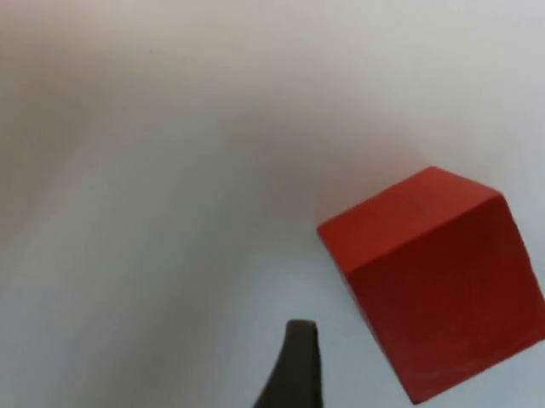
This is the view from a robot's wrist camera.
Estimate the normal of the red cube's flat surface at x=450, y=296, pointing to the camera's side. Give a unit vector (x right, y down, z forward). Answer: (0.05, 0.20, -0.98)
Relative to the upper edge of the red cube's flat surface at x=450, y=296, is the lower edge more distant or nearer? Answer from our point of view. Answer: more distant
